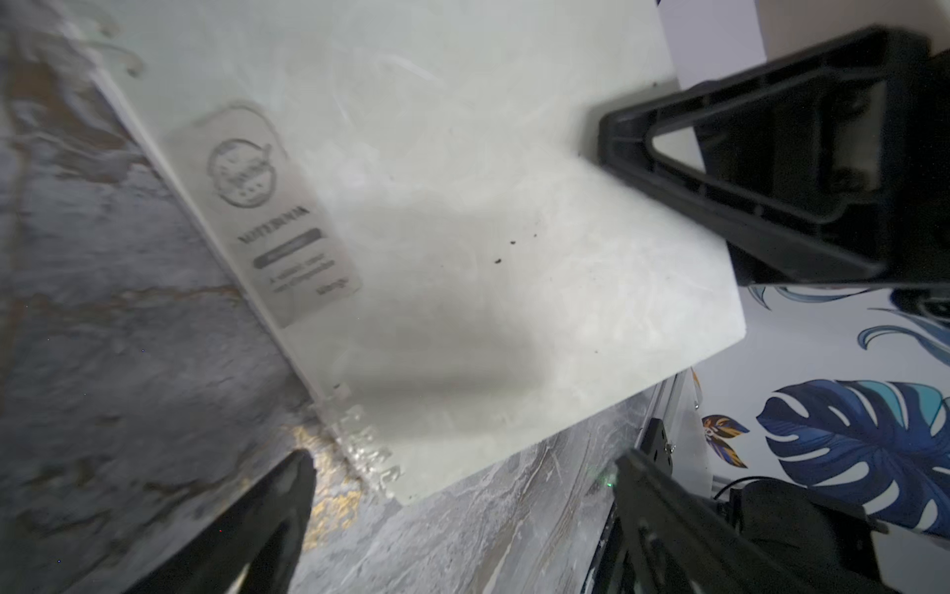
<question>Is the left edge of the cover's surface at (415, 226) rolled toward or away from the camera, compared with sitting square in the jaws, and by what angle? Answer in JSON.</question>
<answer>{"direction": "toward", "degrees": 6}</answer>
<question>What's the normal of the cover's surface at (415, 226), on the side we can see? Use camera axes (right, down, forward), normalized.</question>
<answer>x=0.13, y=0.32, z=-0.94</answer>
